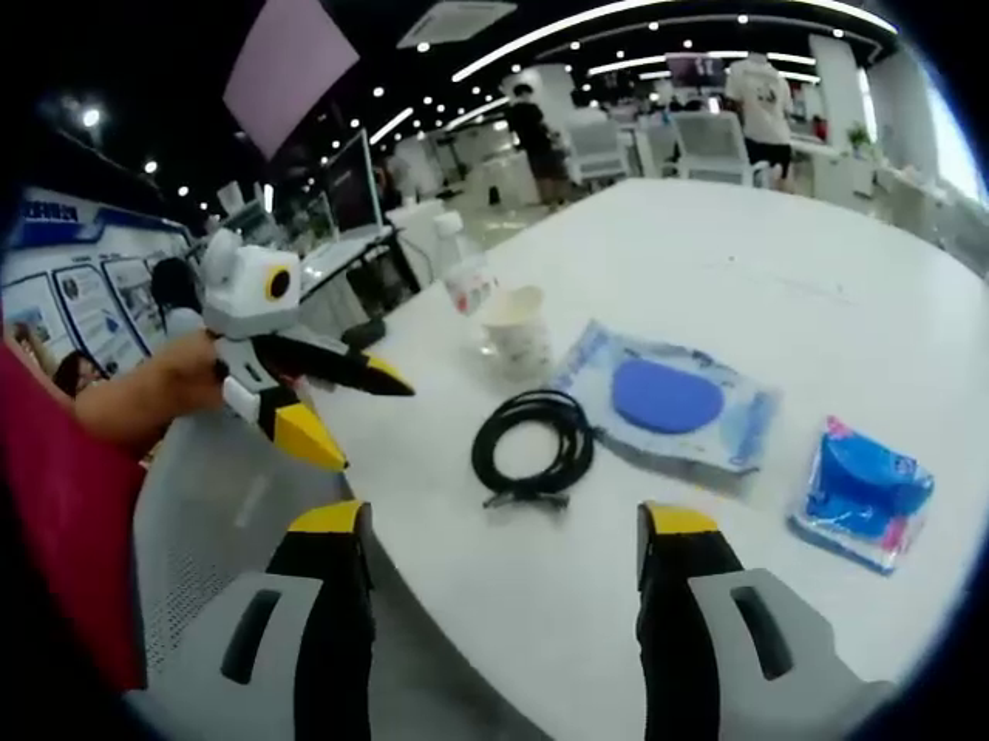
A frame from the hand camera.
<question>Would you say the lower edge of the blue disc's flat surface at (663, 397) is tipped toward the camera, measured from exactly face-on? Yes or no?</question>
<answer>Yes.</answer>
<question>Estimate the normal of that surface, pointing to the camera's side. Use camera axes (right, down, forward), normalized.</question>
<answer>(-0.31, -0.75, -0.58)</answer>
